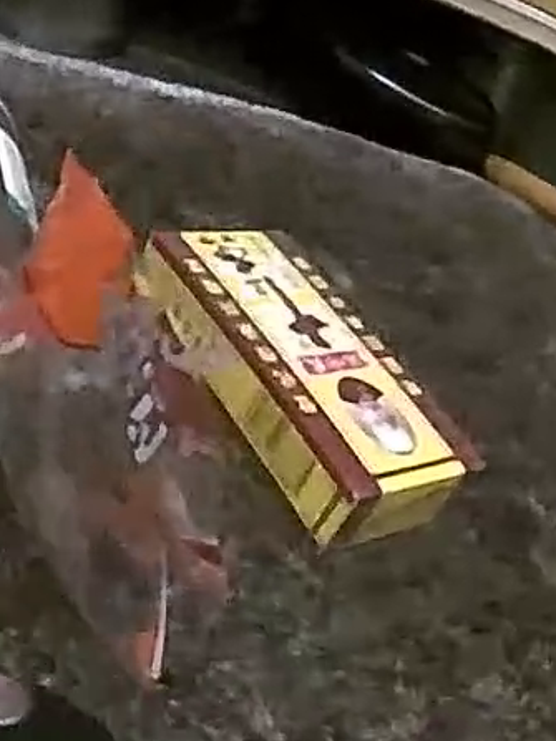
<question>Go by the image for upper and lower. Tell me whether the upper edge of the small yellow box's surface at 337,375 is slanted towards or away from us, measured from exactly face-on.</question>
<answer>away</answer>
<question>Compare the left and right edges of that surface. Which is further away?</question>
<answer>right</answer>
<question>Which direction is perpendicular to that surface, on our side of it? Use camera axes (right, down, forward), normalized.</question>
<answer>x=0.39, y=-0.76, z=-0.52</answer>
